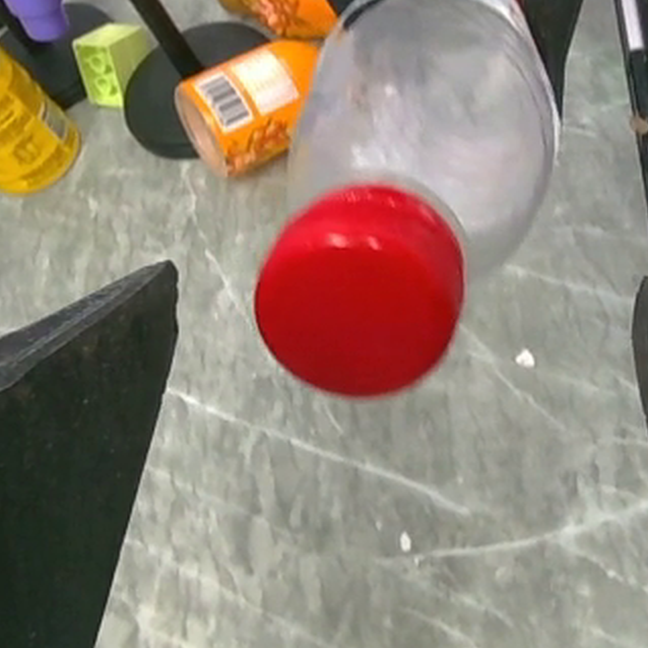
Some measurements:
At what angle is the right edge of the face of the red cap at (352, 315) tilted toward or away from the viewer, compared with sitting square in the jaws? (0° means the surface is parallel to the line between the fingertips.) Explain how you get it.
Normal (right, down, forward): x=-0.19, y=0.56, z=-0.81
Line between the fingertips: x=0.99, y=0.02, z=-0.14
Result: 3° toward.
